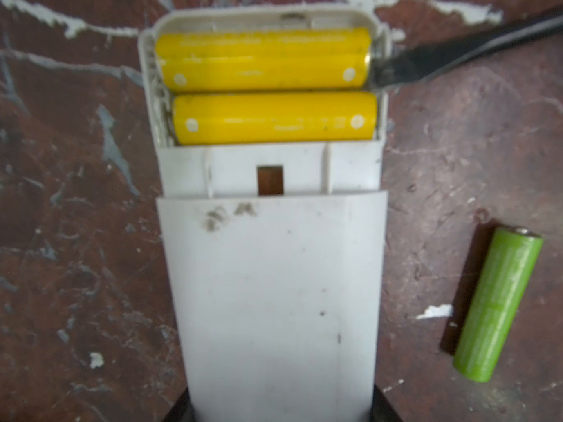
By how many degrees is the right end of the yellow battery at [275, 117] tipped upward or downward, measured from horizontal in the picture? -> 3° up.
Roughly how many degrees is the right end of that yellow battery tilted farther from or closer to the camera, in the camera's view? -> 3° closer.
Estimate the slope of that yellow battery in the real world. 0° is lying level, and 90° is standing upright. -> 0°.
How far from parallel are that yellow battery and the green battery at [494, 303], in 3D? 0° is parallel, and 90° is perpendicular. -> 82°.
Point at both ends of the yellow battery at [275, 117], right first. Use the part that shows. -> [377, 113] and [173, 122]
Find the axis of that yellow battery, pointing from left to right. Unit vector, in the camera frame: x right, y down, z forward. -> [1.00, -0.04, -0.04]
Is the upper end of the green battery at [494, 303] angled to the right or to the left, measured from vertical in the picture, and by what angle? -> 19° right.
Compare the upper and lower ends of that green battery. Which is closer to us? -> Upper.
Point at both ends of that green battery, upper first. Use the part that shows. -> [520, 227] and [469, 378]
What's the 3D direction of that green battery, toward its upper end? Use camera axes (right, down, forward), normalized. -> [0.10, -0.98, -0.19]
